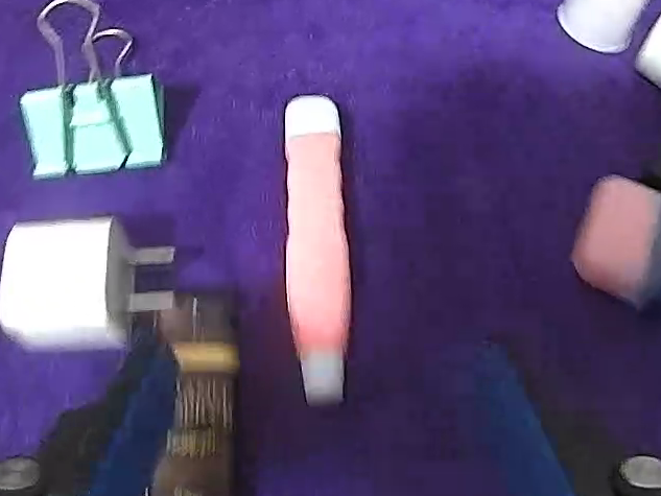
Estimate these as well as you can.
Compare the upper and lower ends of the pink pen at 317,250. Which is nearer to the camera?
lower

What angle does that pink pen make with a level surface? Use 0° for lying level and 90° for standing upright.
2 deg

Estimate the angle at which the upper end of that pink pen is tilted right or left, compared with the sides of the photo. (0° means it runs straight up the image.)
3 deg left

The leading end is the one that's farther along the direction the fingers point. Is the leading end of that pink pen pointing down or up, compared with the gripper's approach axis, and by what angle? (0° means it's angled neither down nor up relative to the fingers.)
45 deg up

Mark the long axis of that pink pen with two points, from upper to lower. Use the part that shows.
310,95 and 324,404

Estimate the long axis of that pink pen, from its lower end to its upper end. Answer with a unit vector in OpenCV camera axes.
(-0.05, -0.91, 0.40)

